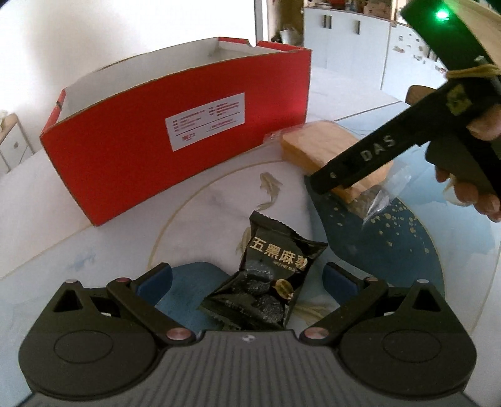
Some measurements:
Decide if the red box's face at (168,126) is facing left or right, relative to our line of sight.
right
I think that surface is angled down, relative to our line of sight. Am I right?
yes
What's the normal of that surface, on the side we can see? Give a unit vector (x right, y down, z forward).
(0.59, 0.61, -0.53)
